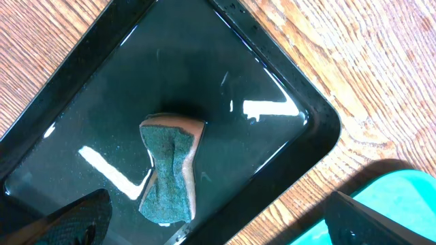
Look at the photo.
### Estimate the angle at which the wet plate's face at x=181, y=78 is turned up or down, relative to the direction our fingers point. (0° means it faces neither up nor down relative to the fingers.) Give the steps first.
Normal (right, down, forward): [0.06, 0.26, -0.96]
Fingers: [0.01, -0.44, 0.90]
Result: Up by 11°.

